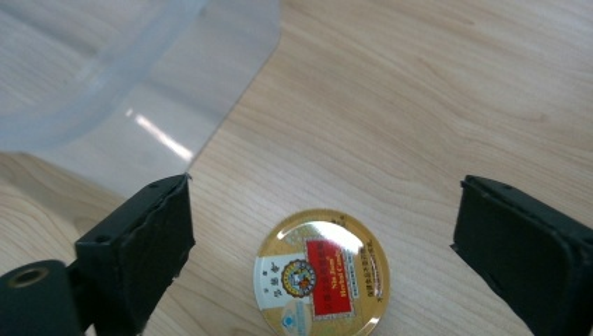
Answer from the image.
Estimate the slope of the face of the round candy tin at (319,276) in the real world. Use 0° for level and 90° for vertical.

1°

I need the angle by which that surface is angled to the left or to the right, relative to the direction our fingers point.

to the left by 1°

